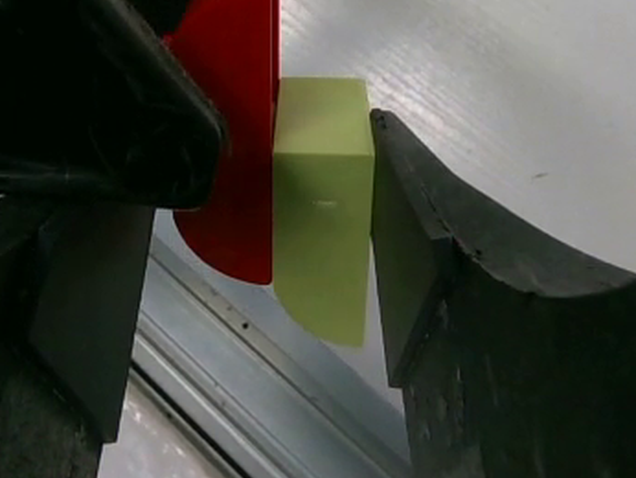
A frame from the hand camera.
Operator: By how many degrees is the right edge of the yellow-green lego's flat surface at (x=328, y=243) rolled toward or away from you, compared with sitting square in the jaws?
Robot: toward by 1°
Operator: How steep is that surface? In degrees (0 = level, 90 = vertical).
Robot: 41°
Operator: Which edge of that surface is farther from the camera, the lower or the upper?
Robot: lower
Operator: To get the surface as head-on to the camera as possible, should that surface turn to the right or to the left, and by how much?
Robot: turn it left by 2°
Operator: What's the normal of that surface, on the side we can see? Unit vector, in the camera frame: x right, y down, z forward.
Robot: x=0.01, y=0.66, z=-0.75
